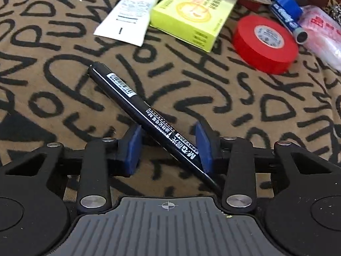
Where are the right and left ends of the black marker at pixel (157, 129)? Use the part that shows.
(224, 191) and (93, 63)
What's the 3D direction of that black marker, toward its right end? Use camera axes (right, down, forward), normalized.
x=0.70, y=0.67, z=-0.26
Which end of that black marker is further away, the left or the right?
left
